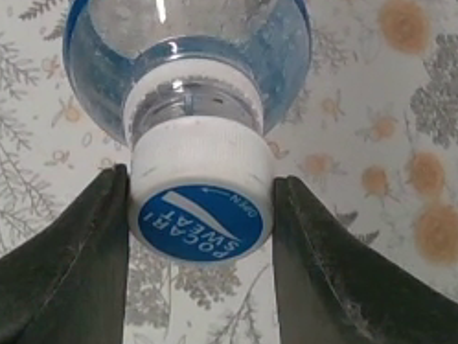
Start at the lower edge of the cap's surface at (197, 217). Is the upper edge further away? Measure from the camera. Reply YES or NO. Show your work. Normal (right, down, forward): (0.04, 0.65, -0.76)
Result: NO
